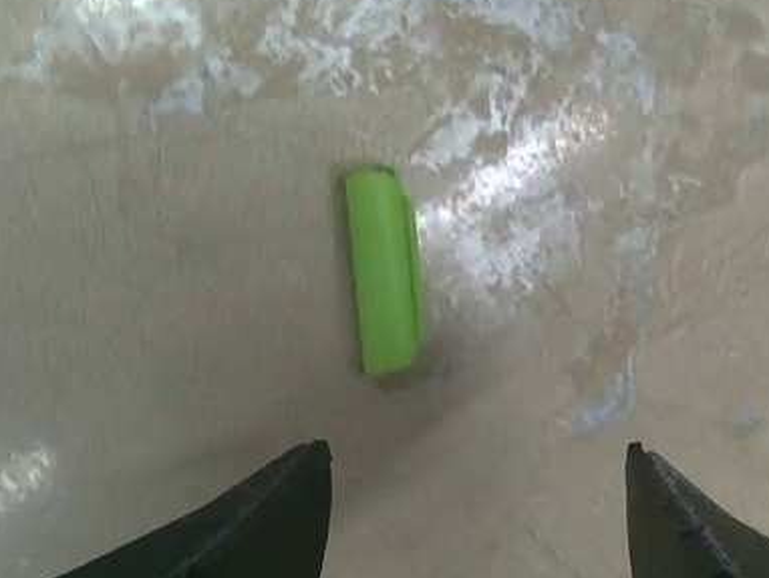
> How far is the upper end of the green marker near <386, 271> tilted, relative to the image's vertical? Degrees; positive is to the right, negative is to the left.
-6
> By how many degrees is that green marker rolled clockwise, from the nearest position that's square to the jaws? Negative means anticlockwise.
-5
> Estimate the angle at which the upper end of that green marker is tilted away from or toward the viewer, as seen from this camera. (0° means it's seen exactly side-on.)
toward the viewer by 9 degrees
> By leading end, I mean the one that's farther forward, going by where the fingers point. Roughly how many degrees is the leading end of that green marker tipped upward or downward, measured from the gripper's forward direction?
upward by 56 degrees
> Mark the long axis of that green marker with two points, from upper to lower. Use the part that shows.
<376, 166> and <397, 374>
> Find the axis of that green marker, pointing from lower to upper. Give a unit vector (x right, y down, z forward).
[-0.10, -0.98, -0.18]
